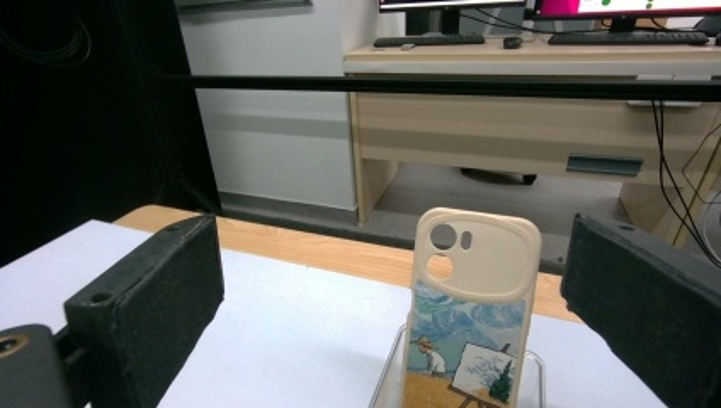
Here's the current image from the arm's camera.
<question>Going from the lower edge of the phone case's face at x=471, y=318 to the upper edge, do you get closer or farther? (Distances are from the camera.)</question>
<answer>Closer</answer>
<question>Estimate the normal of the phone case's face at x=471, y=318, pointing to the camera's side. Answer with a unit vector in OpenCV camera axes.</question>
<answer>x=-0.36, y=0.08, z=-0.93</answer>
